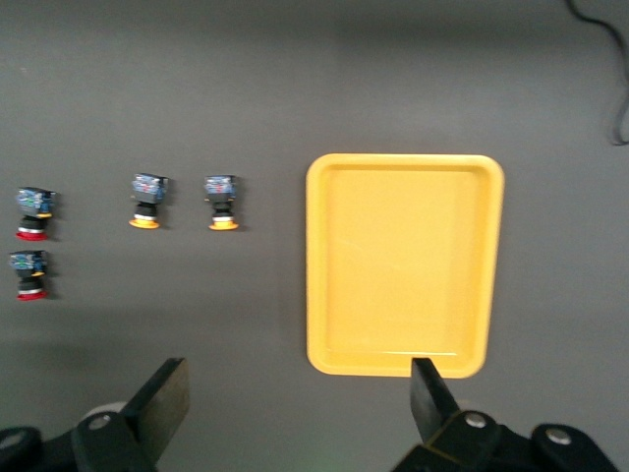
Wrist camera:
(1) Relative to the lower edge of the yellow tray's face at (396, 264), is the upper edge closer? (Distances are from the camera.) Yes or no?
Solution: yes
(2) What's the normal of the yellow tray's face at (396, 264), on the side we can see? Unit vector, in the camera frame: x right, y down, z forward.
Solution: x=-0.07, y=0.21, z=-0.97
